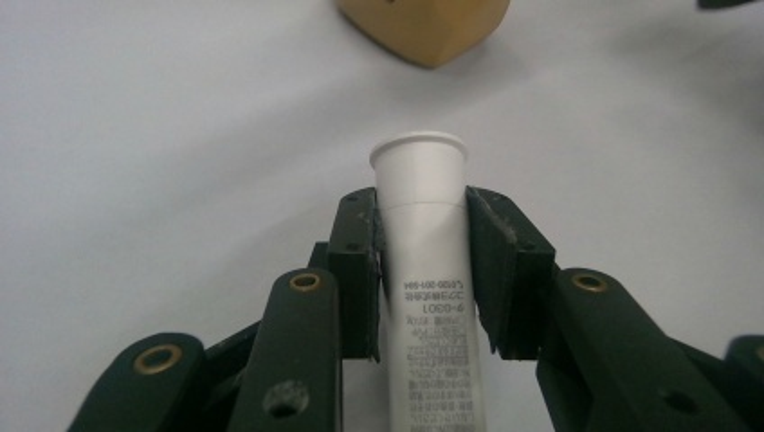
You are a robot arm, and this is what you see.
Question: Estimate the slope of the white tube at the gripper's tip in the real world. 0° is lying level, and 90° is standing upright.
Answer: 16 degrees

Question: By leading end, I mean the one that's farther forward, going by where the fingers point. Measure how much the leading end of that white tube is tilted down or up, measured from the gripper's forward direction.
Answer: 57 degrees up

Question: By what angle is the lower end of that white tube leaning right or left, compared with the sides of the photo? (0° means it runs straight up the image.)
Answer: 3 degrees right

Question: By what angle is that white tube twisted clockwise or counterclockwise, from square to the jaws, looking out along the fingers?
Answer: 1 degree counterclockwise

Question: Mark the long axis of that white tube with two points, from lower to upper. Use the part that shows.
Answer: (436, 431) and (423, 138)

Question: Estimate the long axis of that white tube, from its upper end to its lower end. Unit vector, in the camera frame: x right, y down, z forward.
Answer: x=0.02, y=0.96, z=-0.27

